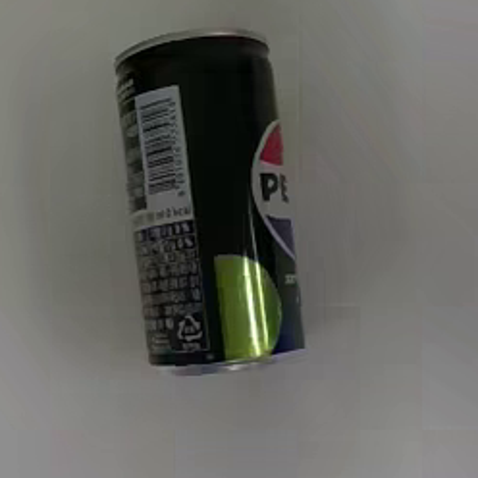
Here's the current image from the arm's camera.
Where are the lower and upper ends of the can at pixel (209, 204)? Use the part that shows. (225, 370) and (192, 30)
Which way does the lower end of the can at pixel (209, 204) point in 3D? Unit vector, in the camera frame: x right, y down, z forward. x=0.10, y=0.99, z=-0.06
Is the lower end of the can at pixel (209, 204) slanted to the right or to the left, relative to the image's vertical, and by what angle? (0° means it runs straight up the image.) right by 5 degrees
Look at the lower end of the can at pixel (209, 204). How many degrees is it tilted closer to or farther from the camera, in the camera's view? closer by 6 degrees
